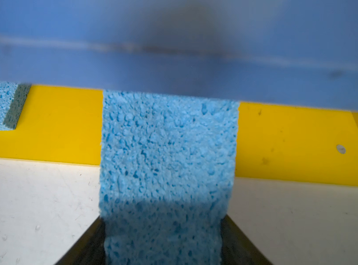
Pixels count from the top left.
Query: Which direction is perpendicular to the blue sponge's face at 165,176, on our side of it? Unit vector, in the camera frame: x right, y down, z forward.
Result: x=0.14, y=-0.06, z=-0.99
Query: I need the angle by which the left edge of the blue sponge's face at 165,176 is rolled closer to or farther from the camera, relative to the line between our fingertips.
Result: Closer by 2°.
